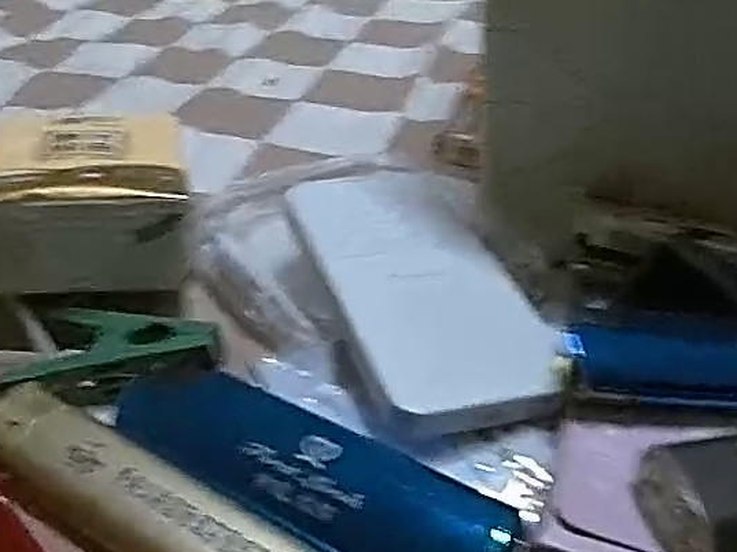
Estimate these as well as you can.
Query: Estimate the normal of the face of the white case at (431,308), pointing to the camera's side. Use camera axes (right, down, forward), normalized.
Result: (0.07, -0.81, -0.58)
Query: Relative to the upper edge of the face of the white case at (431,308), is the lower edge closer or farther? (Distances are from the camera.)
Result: Closer.
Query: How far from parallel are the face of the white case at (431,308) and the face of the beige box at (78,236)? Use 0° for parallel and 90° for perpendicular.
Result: 77°.
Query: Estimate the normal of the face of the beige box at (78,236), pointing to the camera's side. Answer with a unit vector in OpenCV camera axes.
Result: (0.21, 0.38, -0.90)
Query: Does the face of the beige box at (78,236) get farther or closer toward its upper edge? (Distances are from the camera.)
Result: Closer.
